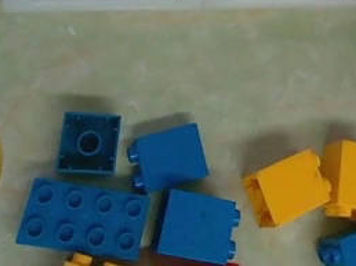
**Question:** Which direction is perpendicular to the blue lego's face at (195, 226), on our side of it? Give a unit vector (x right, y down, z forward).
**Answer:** x=0.16, y=-0.15, z=-0.98

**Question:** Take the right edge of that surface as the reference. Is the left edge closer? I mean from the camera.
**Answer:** yep

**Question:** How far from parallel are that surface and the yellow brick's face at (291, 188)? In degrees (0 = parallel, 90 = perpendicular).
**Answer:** 1 deg

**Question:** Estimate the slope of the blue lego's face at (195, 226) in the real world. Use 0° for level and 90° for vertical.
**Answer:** 1 deg

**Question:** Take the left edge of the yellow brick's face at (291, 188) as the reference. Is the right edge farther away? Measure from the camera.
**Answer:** yep

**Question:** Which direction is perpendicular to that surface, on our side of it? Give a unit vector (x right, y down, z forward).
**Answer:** x=0.15, y=-0.15, z=-0.98

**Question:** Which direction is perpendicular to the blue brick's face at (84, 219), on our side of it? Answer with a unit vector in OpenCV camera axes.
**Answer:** x=0.15, y=-0.17, z=-0.97

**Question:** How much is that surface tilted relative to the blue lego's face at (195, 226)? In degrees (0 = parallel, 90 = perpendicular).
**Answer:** 2 deg

